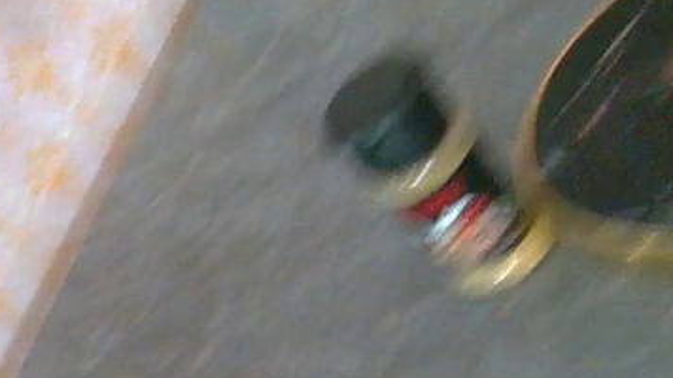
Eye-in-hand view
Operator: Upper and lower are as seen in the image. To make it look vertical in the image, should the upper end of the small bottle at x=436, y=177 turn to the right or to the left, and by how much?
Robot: turn it 38° to the right
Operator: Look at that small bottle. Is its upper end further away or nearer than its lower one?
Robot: nearer
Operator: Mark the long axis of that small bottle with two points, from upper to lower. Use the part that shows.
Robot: x=356, y=73 and x=517, y=281
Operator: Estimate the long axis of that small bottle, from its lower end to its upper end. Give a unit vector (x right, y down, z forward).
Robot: (-0.57, -0.64, -0.52)
